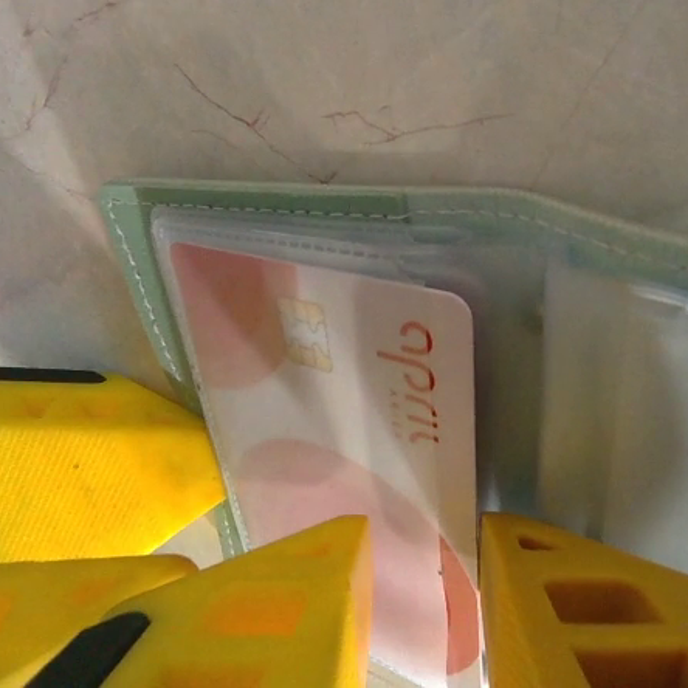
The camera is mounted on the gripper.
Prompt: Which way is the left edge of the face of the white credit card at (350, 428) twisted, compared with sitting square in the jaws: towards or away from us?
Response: Away from us.

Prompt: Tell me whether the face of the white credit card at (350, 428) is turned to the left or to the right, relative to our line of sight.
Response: To the left.

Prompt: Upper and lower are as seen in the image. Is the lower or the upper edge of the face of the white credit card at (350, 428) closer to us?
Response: The upper edge.

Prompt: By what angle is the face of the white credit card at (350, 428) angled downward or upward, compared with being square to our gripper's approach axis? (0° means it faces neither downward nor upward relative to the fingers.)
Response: Downward by 2°.

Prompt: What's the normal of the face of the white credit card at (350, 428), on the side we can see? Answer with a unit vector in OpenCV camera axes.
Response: (-0.56, 0.45, -0.70)

